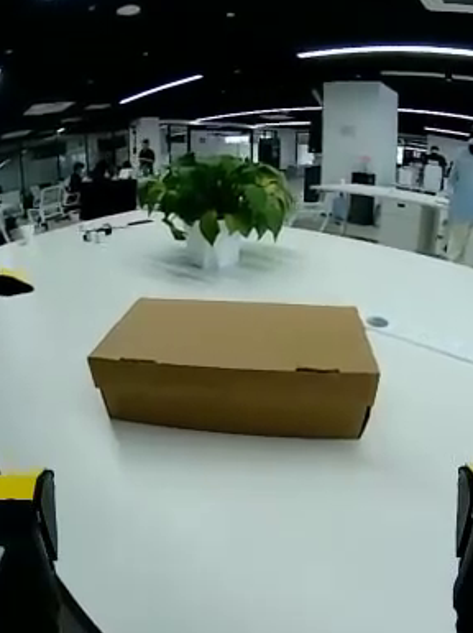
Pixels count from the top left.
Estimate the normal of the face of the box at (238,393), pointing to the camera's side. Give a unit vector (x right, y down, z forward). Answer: x=-0.15, y=0.47, z=-0.87
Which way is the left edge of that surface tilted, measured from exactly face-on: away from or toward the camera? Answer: away from the camera
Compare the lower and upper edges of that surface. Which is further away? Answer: the lower edge
